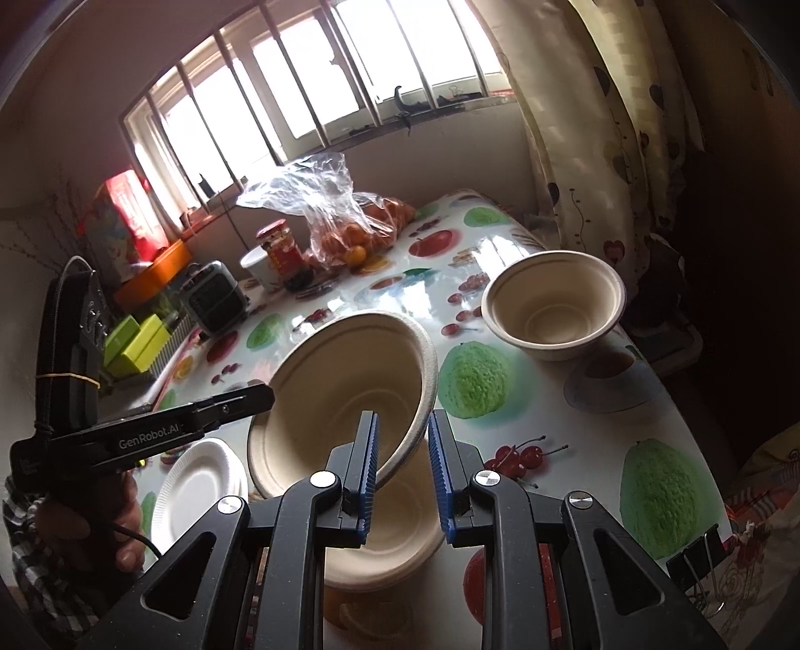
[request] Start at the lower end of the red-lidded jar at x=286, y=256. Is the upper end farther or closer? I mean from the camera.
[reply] closer
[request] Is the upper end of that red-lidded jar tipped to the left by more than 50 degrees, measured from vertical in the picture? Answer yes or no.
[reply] no
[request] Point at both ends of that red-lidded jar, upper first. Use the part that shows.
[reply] x=269, y=224 and x=303, y=289
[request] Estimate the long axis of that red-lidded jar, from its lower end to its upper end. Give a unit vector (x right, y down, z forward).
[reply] x=-0.29, y=-0.76, z=-0.59
